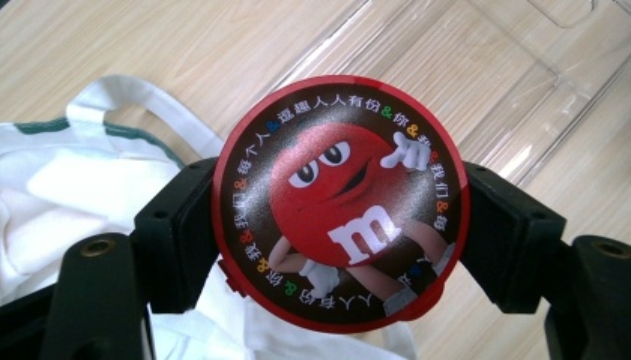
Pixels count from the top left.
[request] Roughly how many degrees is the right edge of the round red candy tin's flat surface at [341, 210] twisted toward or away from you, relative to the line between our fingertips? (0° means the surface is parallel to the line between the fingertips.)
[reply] 0°
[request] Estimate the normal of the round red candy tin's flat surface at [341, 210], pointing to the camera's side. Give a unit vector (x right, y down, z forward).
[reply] x=0.01, y=-0.02, z=-1.00
